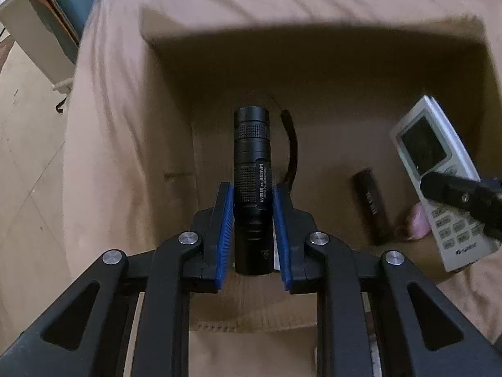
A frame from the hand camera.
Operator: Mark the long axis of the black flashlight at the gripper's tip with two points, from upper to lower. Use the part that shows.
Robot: column 251, row 106 and column 255, row 275
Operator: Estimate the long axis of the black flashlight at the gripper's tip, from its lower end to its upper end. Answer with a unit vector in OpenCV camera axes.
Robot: x=-0.02, y=-1.00, z=0.05
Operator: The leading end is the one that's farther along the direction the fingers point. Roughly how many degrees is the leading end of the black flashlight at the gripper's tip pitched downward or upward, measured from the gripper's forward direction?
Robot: up by 57 degrees
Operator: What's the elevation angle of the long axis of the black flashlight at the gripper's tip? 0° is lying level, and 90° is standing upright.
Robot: 11 degrees
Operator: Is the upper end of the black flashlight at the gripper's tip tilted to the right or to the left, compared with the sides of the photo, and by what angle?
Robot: left by 1 degree
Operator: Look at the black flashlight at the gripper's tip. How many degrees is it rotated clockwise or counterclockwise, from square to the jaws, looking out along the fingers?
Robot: CCW by 1 degree
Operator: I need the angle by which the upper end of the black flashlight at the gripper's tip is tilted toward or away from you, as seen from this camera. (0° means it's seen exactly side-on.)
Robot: away by 3 degrees
